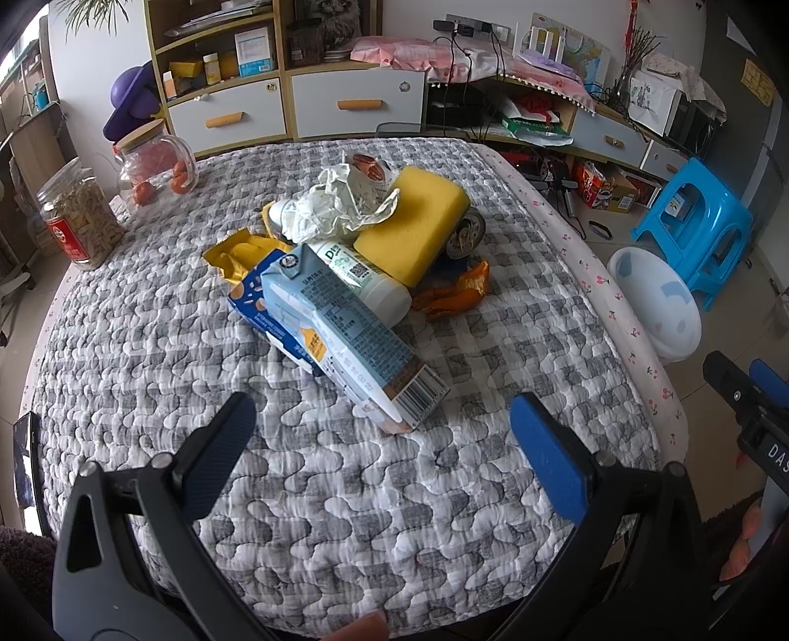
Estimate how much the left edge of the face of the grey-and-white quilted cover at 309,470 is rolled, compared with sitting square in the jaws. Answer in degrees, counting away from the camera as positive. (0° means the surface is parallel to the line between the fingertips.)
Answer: -1
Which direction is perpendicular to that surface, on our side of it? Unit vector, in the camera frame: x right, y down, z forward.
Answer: [0.06, -0.57, -0.82]
